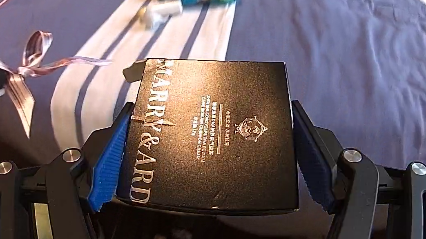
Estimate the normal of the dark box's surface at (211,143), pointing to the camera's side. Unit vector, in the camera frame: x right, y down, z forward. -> x=-0.02, y=-0.45, z=-0.89
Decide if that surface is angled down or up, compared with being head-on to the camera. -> Up
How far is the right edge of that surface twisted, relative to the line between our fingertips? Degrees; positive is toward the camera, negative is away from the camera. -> 2
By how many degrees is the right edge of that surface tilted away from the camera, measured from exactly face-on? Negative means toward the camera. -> -2
